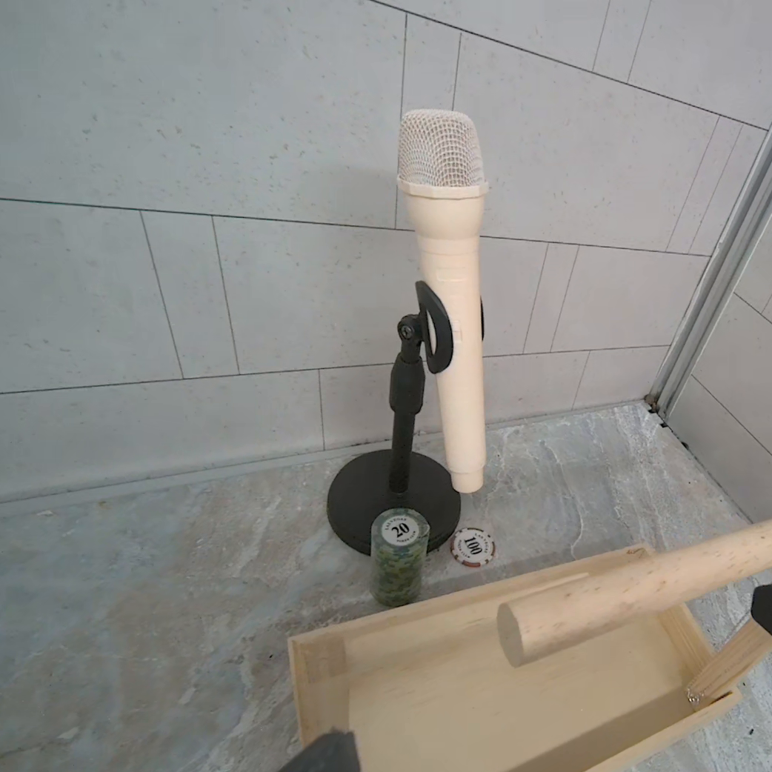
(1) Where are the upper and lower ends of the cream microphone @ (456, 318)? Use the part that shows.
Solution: (435, 110) and (474, 491)
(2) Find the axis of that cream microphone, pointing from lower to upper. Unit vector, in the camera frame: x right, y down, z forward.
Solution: x=-0.15, y=-0.87, z=-0.47
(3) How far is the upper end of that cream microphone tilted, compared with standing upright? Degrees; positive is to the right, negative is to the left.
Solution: -14
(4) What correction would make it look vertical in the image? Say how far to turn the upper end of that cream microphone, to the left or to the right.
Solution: Turn it right by 6°.
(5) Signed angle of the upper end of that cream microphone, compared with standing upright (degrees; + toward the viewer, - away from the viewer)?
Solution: -8
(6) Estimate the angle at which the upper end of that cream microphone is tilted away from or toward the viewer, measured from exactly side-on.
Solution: Toward by 24°.
